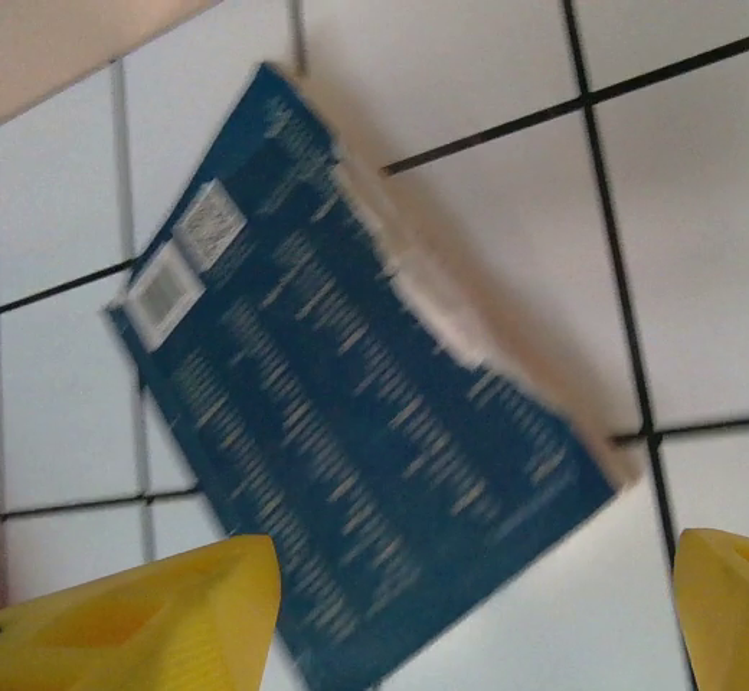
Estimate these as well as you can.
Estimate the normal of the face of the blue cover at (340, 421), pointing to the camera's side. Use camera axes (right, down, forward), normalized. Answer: x=-0.53, y=-0.07, z=-0.84
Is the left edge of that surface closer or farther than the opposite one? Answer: Farther
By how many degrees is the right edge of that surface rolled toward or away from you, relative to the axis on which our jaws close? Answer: 23° toward
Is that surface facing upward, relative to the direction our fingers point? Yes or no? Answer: Yes
